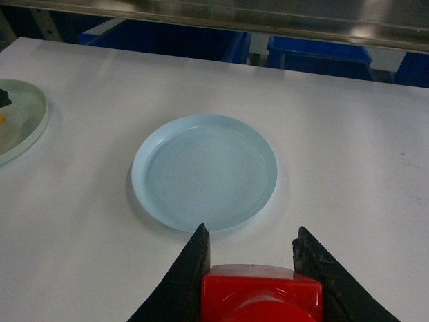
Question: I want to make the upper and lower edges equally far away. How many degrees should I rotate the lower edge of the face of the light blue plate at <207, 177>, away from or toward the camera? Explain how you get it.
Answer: Normal (right, down, forward): (0.00, -0.60, -0.80)
Result: turn it 33 degrees away from the camera

